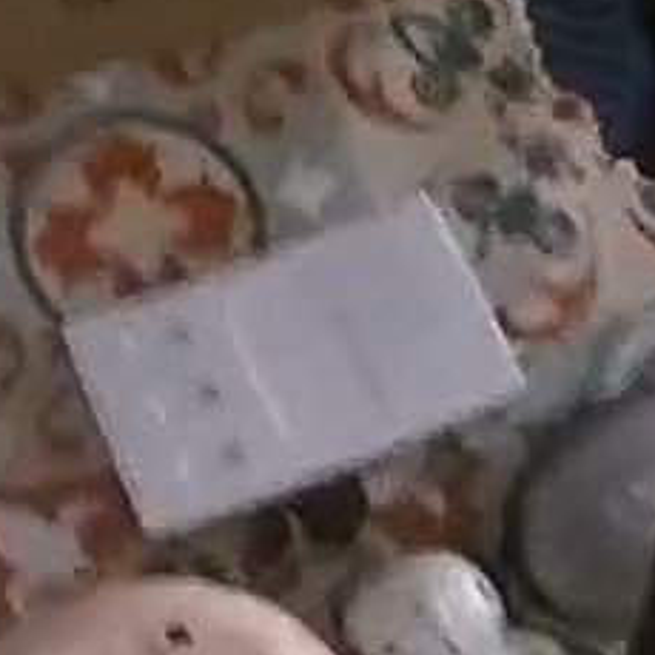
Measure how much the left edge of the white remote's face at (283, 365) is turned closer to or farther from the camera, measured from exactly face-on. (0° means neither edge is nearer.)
closer to the camera by 3°
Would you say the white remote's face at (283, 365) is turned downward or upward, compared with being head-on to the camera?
upward
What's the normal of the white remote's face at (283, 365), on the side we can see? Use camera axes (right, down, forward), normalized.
(0.08, -0.19, -0.98)
